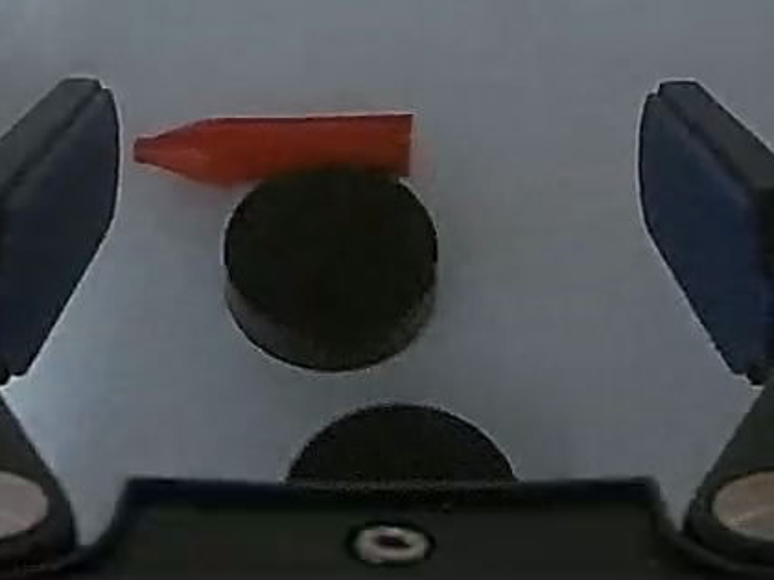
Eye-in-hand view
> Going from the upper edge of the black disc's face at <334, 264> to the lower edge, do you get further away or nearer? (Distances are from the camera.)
nearer
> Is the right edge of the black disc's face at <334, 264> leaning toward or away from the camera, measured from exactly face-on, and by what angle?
away by 1°
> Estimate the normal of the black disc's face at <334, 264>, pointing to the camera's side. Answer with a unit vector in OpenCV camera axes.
(0.04, -0.45, -0.89)
